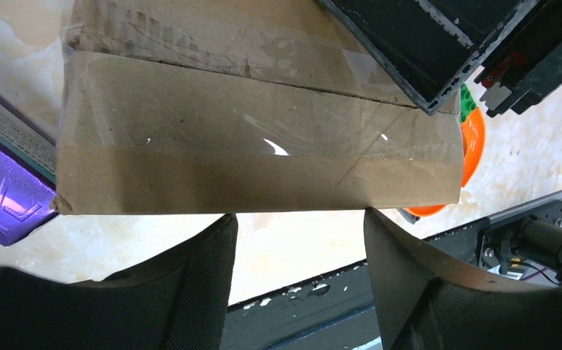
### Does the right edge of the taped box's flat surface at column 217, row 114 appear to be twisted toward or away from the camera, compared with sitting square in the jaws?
away

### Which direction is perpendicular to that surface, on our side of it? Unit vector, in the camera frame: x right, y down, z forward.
(0.32, 0.10, -0.94)

